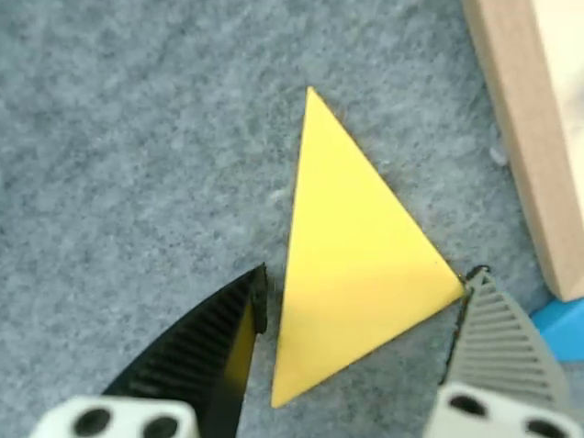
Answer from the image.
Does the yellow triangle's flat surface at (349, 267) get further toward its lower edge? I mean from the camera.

yes

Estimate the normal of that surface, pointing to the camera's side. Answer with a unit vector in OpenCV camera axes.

[-0.04, 0.38, -0.92]

